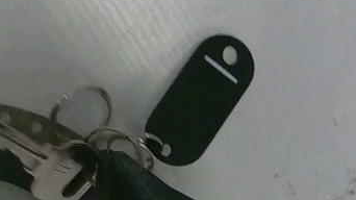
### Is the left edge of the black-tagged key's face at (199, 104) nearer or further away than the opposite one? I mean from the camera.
nearer

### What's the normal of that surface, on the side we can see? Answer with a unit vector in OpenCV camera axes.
x=0.23, y=0.16, z=-0.96

